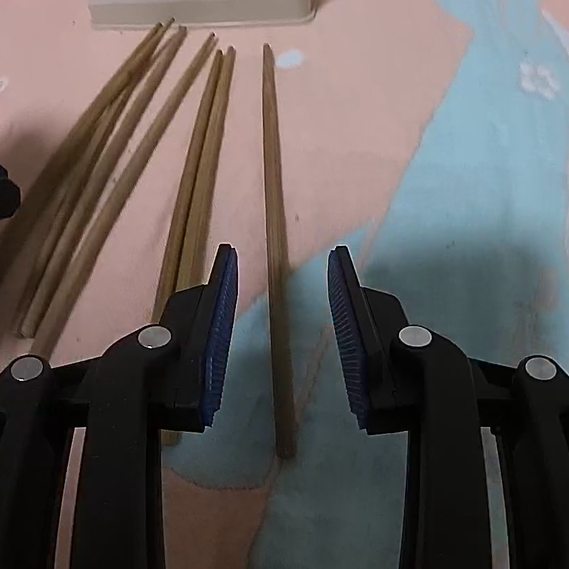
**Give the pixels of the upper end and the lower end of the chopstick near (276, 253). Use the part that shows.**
(267, 44) and (285, 458)

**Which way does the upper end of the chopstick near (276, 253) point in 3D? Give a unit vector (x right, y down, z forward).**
[-0.05, -0.90, 0.43]

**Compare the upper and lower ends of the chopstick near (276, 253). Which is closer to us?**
The lower end.

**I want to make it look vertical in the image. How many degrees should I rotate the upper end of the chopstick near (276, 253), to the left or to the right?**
Turn it to the right by 2 deg.

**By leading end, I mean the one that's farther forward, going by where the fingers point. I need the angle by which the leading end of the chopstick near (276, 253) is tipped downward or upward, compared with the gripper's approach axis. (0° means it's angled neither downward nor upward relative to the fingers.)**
Upward by 32 deg.

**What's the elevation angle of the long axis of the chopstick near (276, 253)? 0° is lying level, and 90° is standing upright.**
0 deg.

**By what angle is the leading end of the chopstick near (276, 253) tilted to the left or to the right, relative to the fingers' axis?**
To the left by 3 deg.

